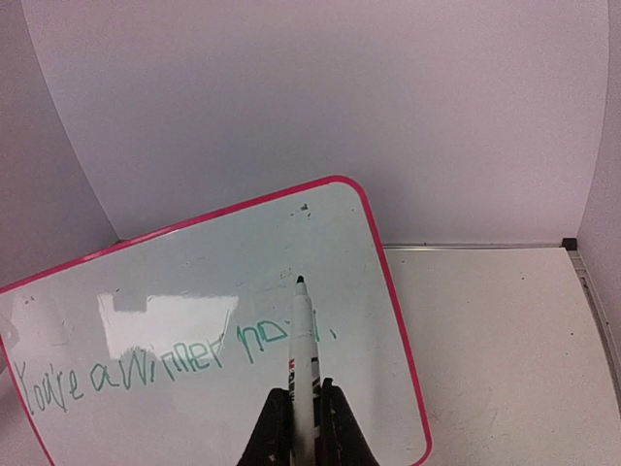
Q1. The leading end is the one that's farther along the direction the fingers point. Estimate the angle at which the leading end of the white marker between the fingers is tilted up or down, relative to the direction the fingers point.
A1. 0°.

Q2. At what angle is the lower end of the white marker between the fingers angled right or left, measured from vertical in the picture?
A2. Right by 1°.

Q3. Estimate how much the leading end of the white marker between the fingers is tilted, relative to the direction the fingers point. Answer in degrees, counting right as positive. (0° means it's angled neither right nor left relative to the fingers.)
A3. 0

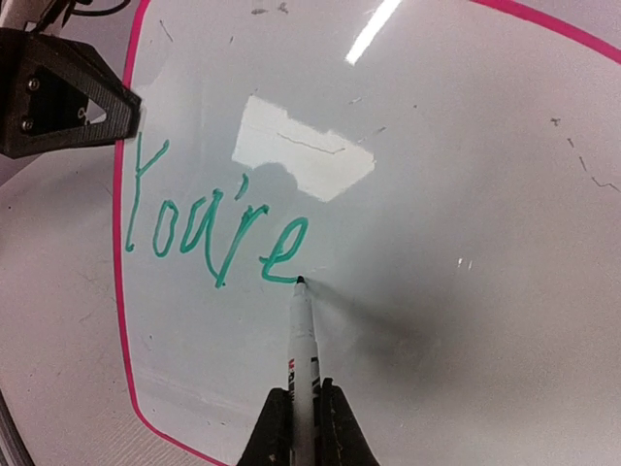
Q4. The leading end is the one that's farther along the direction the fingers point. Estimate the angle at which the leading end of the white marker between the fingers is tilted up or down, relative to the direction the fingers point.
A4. Down by 6°.

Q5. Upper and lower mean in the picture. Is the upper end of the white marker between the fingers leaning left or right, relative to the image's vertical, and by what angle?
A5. Left by 1°.

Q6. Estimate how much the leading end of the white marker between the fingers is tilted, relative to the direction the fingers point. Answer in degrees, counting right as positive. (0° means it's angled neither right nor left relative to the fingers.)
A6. -1

